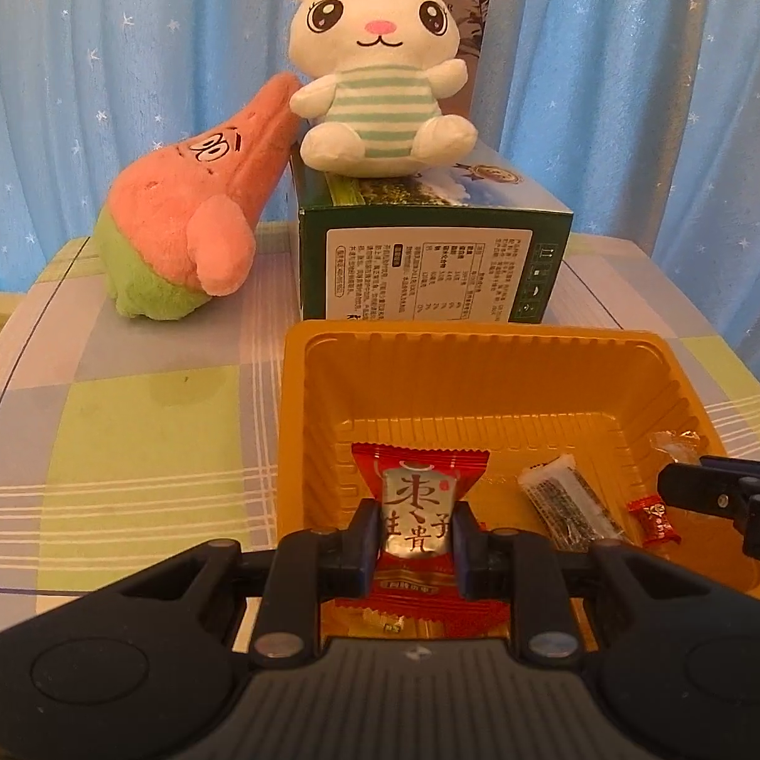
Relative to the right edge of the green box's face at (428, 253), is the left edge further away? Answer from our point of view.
no

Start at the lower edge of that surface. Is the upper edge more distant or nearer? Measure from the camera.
nearer

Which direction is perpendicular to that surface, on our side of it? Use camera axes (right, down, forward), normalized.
[0.21, 0.66, -0.72]

